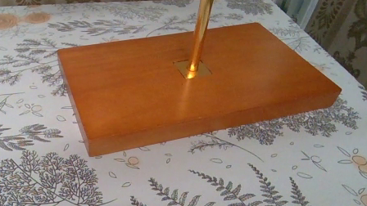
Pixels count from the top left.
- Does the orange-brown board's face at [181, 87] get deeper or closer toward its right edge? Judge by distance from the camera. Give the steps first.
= Normal (right, down, forward): [0.17, -0.76, -0.63]
Result: deeper
